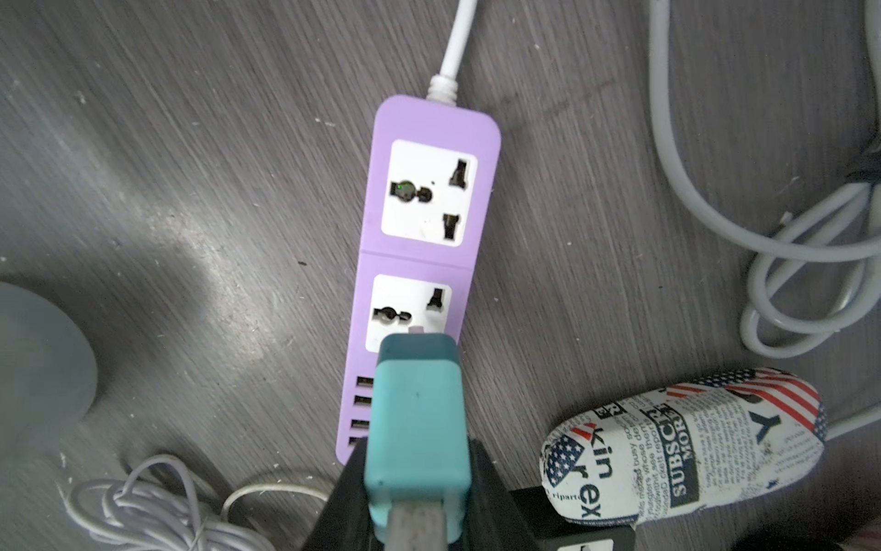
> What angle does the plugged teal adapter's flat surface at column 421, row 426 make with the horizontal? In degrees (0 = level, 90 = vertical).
63 degrees
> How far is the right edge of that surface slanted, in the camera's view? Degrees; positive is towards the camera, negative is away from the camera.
-6
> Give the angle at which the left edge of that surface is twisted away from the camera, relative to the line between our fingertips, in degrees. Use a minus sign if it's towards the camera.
-6
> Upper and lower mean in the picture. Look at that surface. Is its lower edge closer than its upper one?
Yep
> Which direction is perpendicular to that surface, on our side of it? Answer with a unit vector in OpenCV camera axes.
(0.13, -0.74, -0.66)
